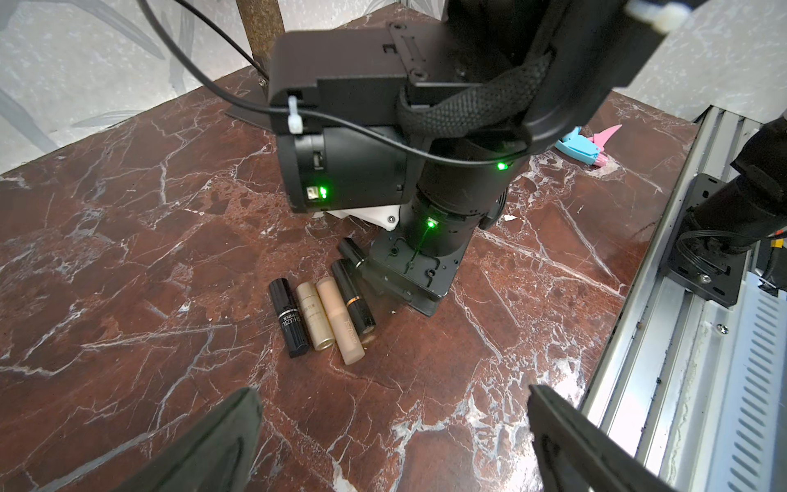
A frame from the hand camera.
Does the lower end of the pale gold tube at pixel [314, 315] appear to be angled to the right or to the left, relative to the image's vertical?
to the right
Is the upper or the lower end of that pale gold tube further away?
the upper end
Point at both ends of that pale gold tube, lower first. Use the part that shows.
[326, 347] and [302, 283]
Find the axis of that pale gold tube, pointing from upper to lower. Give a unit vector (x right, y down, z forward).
(0.47, 0.74, -0.47)
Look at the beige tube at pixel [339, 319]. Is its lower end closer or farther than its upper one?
closer
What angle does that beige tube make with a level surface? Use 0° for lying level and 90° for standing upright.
0°
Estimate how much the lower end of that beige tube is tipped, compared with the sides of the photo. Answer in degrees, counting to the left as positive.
-21
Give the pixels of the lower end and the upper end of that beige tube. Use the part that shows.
[355, 362] and [323, 278]
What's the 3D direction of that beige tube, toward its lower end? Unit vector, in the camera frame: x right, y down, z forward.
(0.45, 0.76, -0.47)
